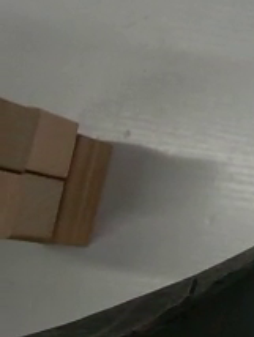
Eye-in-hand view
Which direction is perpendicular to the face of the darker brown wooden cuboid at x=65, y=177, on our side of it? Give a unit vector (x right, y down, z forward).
[0.86, 0.13, -0.50]

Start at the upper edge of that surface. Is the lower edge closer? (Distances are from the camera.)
no

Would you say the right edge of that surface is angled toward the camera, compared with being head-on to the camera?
no

